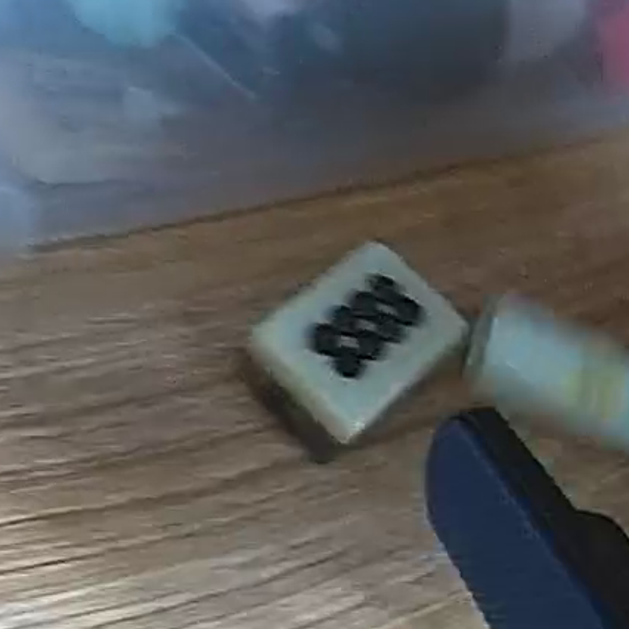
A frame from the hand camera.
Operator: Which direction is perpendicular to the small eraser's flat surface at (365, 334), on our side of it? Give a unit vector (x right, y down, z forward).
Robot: [0.27, -0.53, -0.80]
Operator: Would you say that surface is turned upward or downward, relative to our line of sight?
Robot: up
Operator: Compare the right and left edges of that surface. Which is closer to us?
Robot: left
